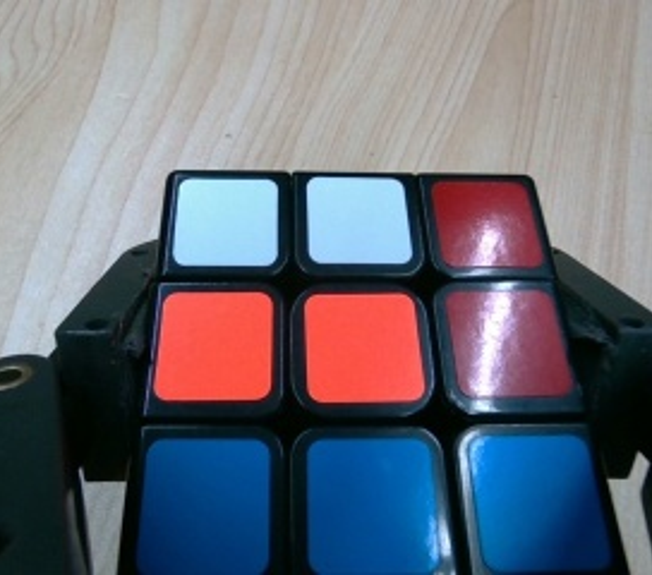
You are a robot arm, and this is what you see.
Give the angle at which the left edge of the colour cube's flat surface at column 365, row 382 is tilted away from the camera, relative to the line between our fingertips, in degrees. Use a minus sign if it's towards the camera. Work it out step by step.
Normal (right, down, forward): [0.03, -0.51, -0.86]
Line between the fingertips: [1.00, 0.00, 0.05]
Result: 1
